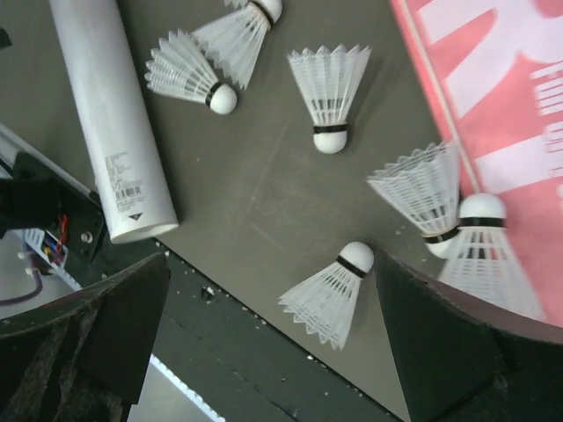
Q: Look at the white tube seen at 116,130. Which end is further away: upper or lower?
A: Upper
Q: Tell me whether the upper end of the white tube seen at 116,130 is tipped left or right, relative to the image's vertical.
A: Left
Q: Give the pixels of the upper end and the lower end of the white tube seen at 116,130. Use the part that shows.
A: 80,0 and 145,238
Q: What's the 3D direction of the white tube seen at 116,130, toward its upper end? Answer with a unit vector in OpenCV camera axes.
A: (-0.32, -0.94, 0.14)
